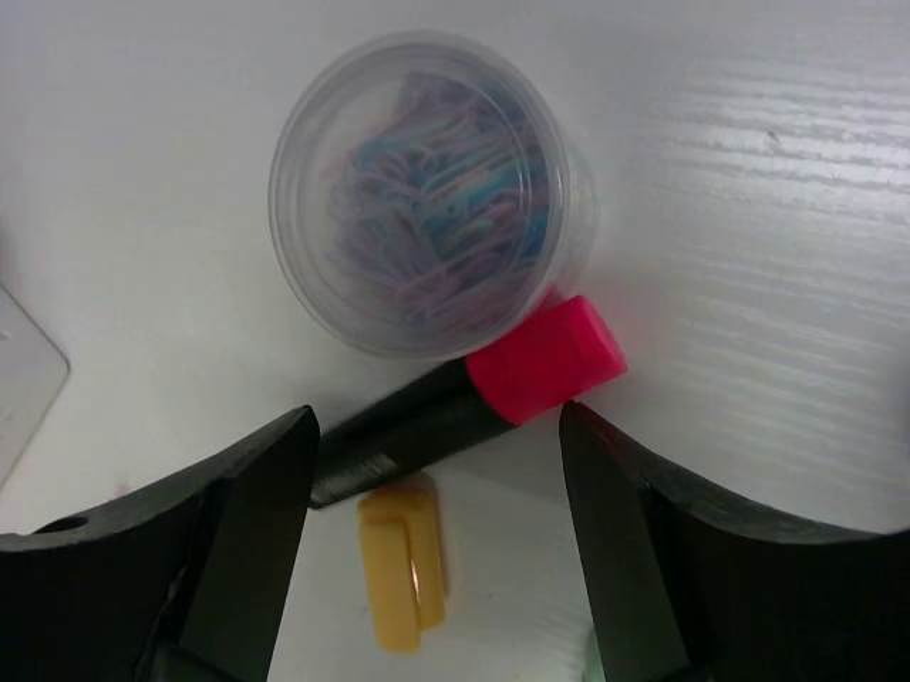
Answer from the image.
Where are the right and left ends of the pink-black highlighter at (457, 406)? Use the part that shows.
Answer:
(609, 329) and (300, 484)
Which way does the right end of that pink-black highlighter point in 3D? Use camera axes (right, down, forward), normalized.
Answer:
(0.79, -0.45, -0.41)
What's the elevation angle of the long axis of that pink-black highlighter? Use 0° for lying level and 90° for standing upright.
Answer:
4°
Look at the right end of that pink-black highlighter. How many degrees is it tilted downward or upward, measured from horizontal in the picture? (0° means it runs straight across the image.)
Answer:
upward by 27°
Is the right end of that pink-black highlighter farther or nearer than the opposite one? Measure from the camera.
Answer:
nearer
